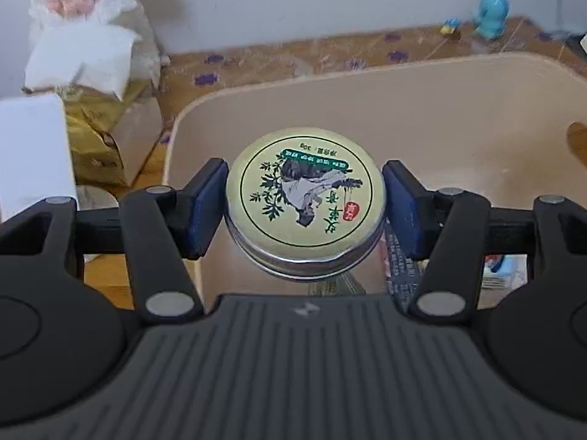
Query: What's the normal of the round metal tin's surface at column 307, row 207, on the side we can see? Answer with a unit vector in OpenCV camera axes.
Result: (-0.02, -0.41, -0.91)
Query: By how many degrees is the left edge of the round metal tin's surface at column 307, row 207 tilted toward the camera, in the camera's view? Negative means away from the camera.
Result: 0
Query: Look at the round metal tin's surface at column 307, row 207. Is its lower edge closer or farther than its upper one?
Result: Closer.
